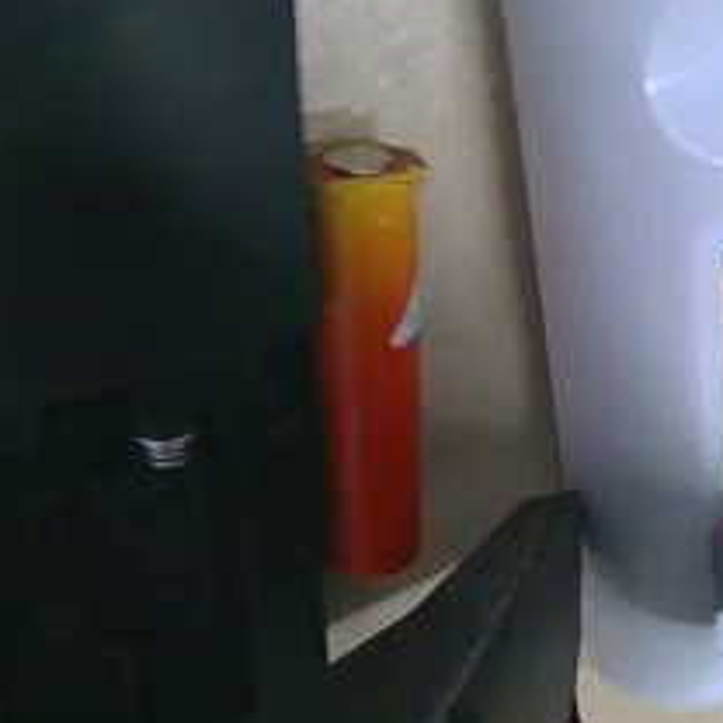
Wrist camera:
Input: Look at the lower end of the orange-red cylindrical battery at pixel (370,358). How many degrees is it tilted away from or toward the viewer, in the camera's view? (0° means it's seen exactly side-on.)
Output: 33° away from the viewer
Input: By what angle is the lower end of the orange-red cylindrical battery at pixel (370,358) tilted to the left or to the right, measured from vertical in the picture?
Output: 2° to the right
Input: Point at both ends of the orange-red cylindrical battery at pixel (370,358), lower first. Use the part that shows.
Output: (377,578) and (364,140)
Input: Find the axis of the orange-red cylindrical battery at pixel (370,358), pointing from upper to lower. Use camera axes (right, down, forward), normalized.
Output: [0.03, 0.84, 0.54]
